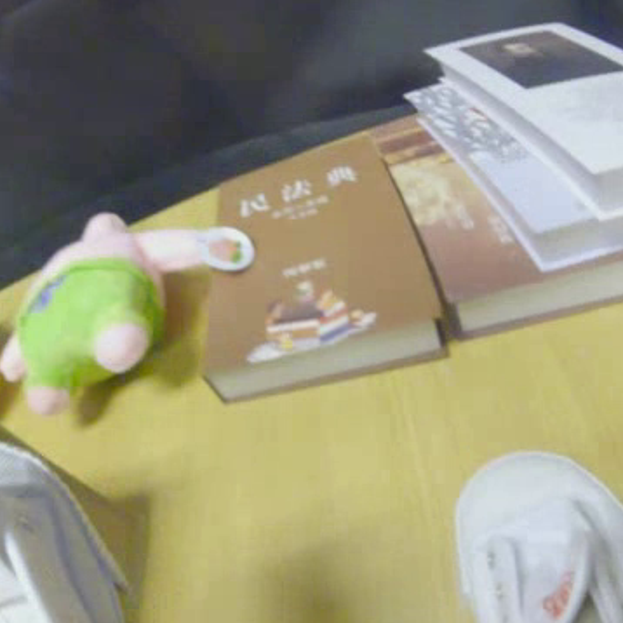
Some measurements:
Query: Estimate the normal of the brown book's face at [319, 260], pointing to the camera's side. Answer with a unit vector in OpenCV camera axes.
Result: (-0.36, -0.66, -0.66)
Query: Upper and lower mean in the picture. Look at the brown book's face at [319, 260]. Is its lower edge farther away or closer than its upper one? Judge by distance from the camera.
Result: Closer
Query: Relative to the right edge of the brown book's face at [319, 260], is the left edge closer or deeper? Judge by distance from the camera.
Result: Deeper
